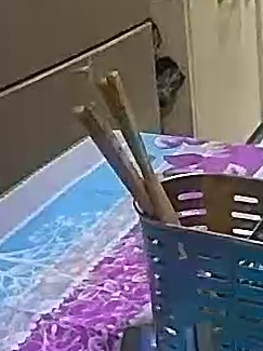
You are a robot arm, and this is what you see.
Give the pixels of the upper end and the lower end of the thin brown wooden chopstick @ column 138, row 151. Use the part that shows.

column 105, row 74 and column 171, row 228

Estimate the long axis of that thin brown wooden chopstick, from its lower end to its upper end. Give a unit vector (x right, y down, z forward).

(-0.35, -0.79, -0.50)

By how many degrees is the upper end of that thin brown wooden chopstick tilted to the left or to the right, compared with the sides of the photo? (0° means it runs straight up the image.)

Left by 23°

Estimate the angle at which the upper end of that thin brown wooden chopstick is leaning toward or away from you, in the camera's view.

Toward by 29°

